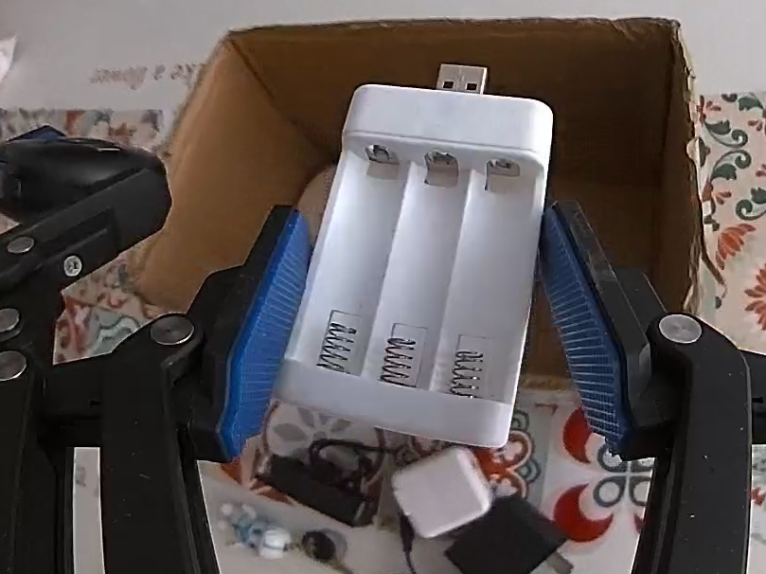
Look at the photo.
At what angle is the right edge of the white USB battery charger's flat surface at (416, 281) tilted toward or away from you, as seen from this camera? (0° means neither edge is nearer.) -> Toward by 8°.
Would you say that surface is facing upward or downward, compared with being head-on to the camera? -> Up.
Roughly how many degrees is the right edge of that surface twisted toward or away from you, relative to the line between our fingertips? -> Toward by 7°.
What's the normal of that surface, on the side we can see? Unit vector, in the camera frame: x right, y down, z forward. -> [-0.18, -0.14, -0.97]
